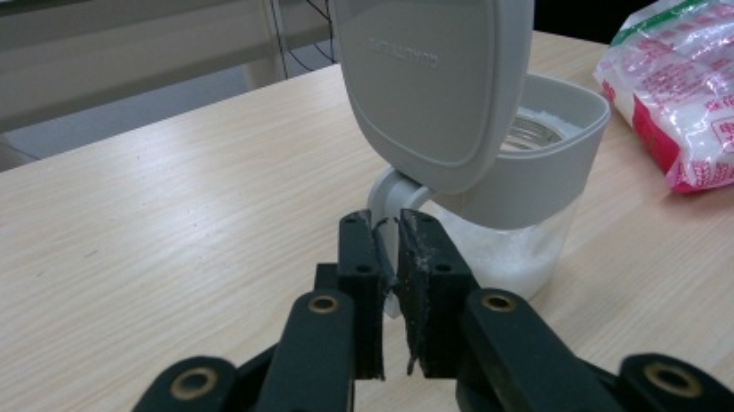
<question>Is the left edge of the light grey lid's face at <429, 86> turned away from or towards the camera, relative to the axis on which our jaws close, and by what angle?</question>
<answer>Away by 54 degrees.</answer>
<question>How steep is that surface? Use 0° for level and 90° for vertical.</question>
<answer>88 degrees.</answer>
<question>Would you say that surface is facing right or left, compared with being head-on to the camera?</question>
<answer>Left.</answer>
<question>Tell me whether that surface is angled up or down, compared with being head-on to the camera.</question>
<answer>Down.</answer>
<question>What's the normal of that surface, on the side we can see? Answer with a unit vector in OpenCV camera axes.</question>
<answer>[-0.80, 0.44, -0.41]</answer>
